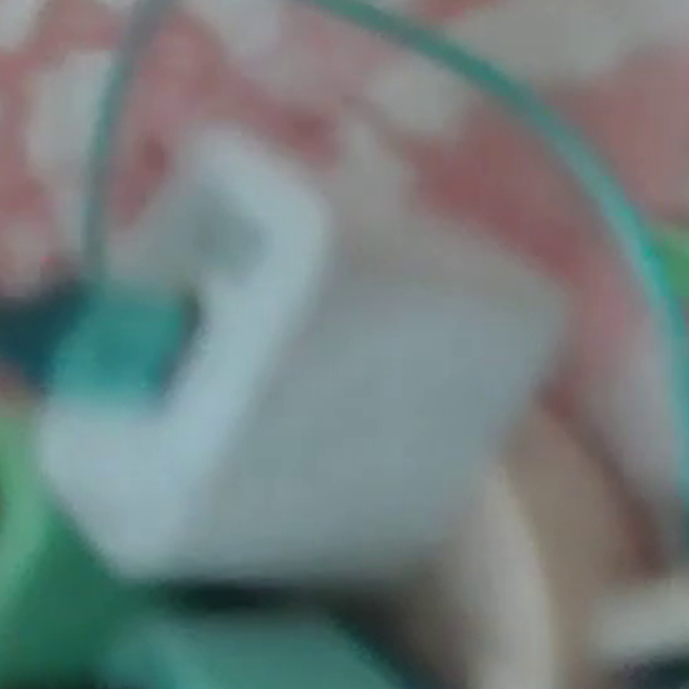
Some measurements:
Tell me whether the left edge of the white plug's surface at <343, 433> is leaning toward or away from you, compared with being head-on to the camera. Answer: Toward
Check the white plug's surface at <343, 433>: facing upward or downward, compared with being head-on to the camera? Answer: Down
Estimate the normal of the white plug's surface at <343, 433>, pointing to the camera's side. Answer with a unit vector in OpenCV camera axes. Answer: x=0.50, y=0.58, z=-0.65
